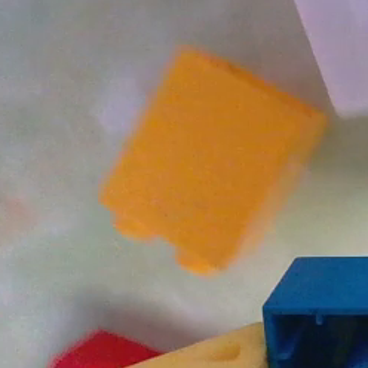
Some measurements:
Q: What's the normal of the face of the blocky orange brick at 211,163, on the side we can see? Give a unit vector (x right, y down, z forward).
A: (-0.37, 0.10, -0.92)
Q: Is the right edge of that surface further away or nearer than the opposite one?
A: Nearer
